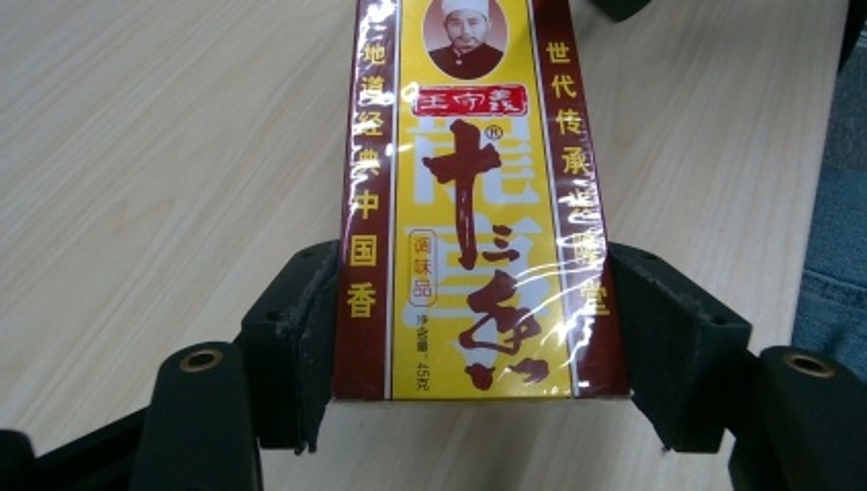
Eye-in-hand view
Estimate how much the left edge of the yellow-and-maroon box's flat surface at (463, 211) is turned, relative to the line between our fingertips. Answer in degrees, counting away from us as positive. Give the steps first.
Normal (right, down, forward): [-0.01, -0.34, -0.94]
Line between the fingertips: [1.00, 0.00, 0.00]
Result: 0
